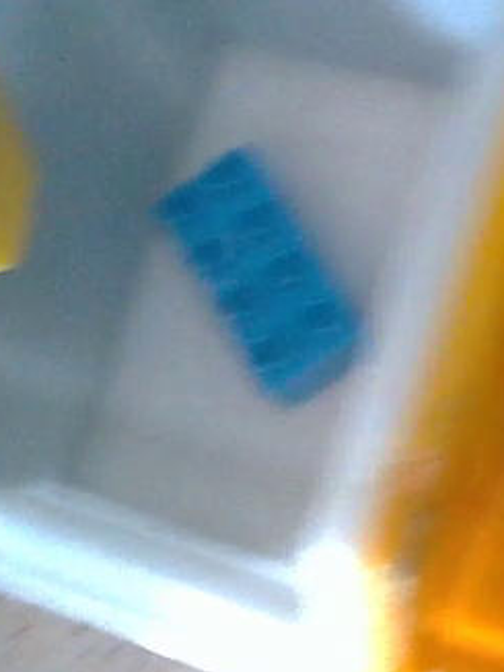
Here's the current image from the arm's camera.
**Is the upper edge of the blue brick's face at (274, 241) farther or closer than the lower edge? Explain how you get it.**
Normal (right, down, forward): x=-0.34, y=-0.28, z=-0.90
Result: Farther

